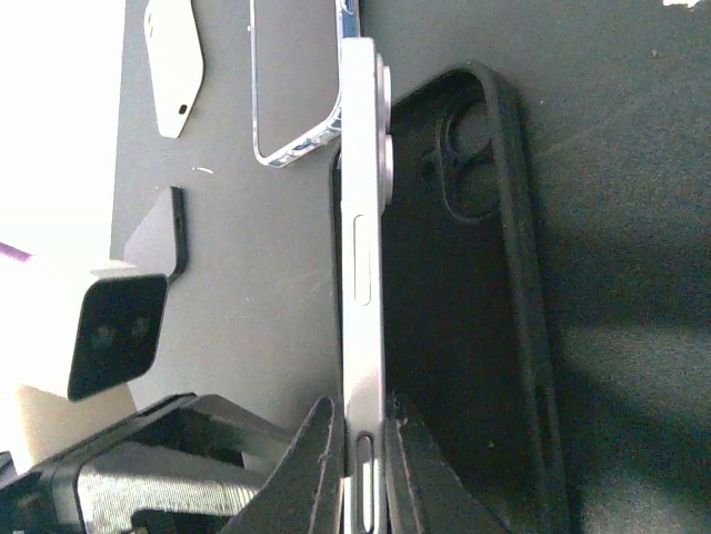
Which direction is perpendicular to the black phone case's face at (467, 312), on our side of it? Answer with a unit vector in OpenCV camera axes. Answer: x=-0.77, y=-0.01, z=-0.64
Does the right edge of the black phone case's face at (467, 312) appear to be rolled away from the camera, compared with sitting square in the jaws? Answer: nope
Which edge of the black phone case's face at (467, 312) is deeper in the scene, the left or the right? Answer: left
